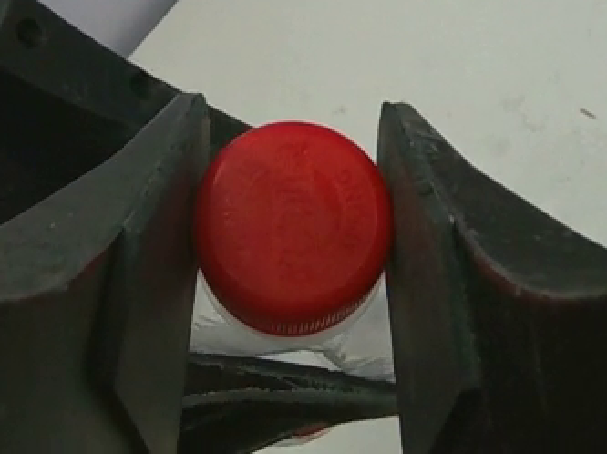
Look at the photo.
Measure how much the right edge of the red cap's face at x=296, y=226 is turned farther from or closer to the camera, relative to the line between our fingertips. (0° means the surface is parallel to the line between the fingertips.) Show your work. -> Normal (right, down, forward): x=0.03, y=-0.20, z=-0.98
Line between the fingertips: x=1.00, y=0.00, z=0.00
Result: 1° farther
